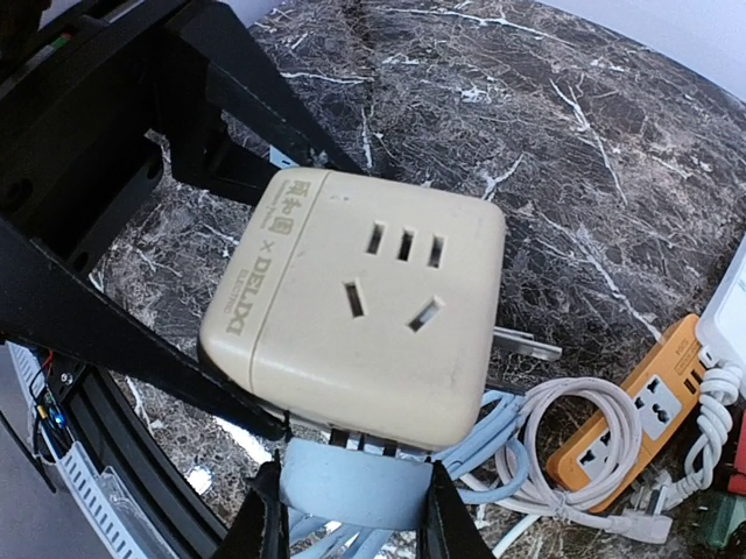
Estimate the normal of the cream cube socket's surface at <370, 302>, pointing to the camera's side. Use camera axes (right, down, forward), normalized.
x=0.01, y=-0.45, z=-0.89
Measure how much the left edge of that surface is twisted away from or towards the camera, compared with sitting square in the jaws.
0 deg
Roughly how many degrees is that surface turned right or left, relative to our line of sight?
0 deg
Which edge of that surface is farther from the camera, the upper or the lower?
upper
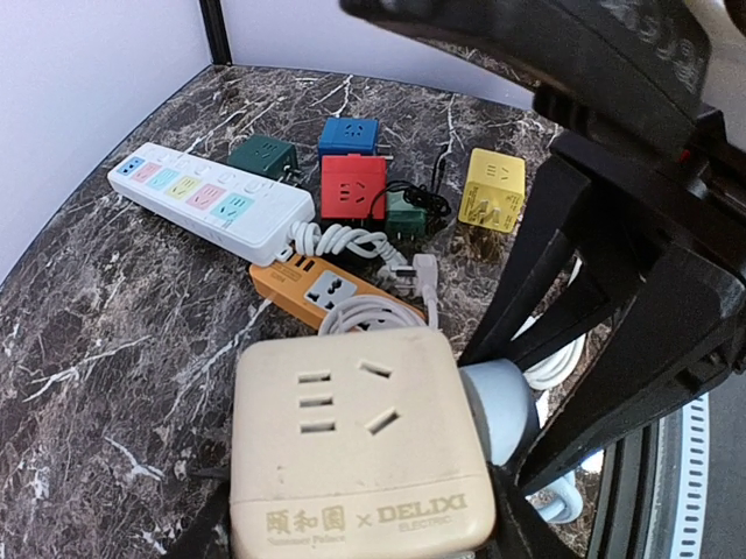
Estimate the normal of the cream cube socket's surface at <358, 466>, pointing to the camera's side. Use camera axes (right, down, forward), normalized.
x=0.01, y=-0.70, z=-0.71
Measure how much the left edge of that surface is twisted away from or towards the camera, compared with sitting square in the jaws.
1 deg towards
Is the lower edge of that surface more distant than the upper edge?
no
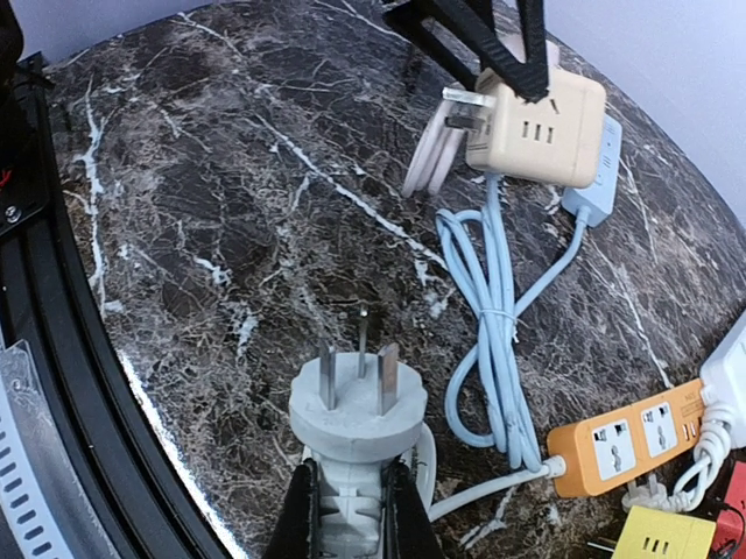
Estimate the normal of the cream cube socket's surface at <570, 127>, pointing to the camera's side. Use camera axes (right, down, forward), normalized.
x=-0.02, y=0.28, z=-0.96
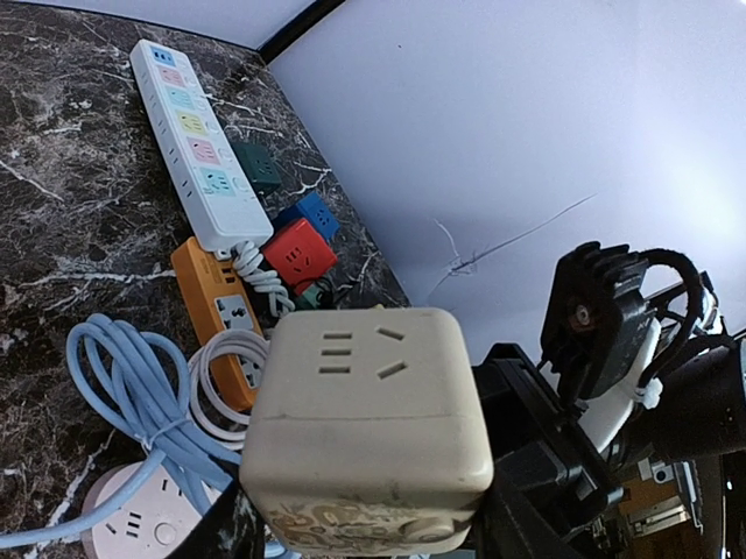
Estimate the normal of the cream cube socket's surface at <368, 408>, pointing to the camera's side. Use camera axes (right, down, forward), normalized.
x=0.00, y=-0.85, z=-0.53
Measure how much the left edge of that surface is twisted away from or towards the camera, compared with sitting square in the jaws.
1 deg towards
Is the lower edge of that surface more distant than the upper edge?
no
